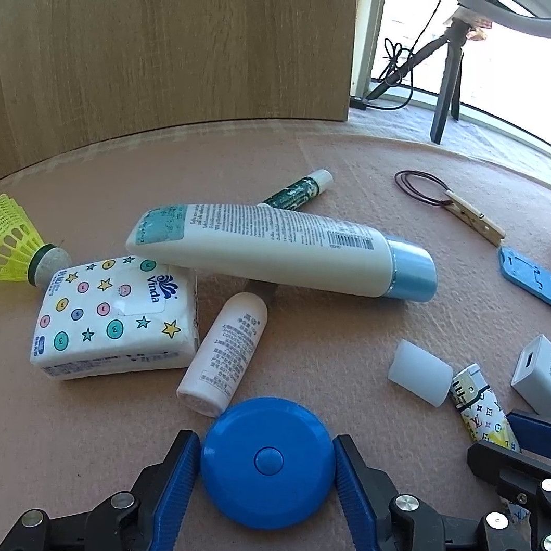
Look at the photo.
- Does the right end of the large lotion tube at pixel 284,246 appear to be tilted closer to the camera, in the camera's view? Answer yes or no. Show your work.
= Ends: right 438,283; left 127,228
Axis, left to right (right, down, forward): (0.97, 0.15, 0.16)
Result: No
